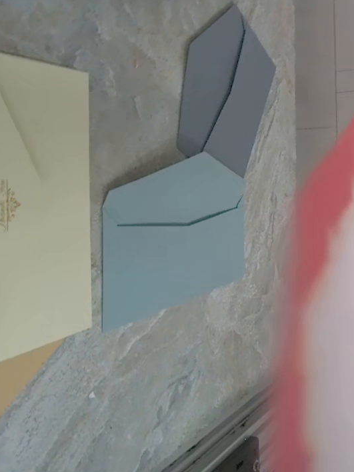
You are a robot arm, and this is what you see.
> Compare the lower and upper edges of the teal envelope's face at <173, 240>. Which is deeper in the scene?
The lower edge.
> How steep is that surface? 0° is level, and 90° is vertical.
2°.
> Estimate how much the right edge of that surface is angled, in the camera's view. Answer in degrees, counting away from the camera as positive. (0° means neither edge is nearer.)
46
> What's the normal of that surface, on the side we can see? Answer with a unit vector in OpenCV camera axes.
(0.72, 0.10, -0.69)
